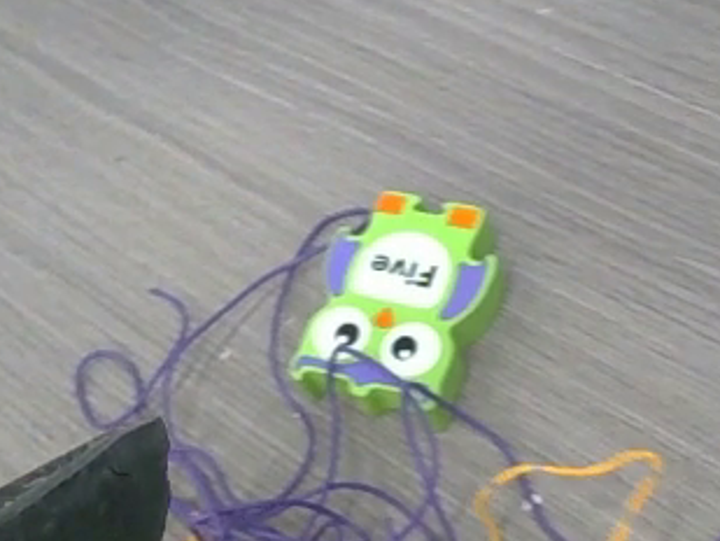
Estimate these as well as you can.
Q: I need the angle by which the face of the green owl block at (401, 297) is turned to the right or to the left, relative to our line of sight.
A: To the left by 15°.
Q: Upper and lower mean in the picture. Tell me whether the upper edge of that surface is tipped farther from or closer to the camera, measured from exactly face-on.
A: Farther from the camera.
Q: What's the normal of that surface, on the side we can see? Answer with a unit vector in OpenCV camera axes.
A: (-0.27, -0.47, -0.84)
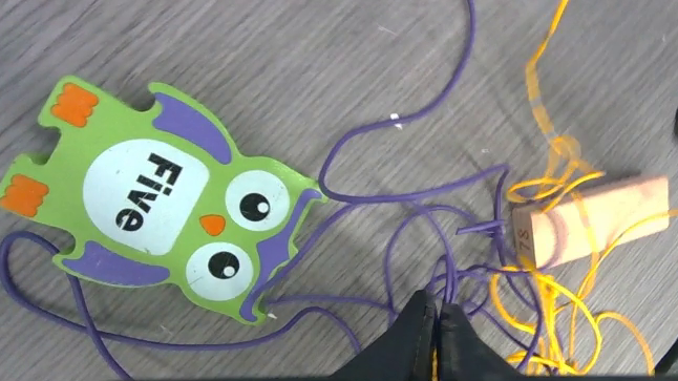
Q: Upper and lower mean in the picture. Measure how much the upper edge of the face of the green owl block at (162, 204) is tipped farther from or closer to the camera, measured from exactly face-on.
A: Closer to the camera by 5°.
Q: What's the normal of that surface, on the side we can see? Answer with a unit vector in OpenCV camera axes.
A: (0.20, 0.06, -0.98)
